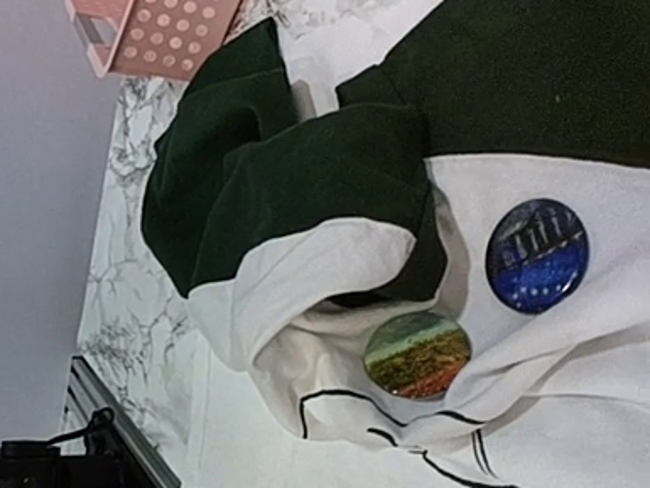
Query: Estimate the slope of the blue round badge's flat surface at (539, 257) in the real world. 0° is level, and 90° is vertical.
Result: 11 degrees.
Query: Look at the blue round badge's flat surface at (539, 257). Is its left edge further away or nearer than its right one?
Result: Further away.
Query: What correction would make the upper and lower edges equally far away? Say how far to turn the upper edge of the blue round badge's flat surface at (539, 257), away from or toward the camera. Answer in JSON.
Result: {"turn": "toward", "degrees": 19}
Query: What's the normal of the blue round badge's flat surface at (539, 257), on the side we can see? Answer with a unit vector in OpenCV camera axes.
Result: [-0.70, -0.29, -0.65]
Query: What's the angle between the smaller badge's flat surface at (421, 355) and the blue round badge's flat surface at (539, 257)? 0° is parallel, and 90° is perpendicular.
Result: 40 degrees.
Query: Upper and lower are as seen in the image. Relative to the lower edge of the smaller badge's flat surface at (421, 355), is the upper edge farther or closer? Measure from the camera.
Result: Farther.
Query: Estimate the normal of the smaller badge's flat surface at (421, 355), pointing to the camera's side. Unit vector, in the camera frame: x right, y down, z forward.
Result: [-0.16, -0.71, -0.68]
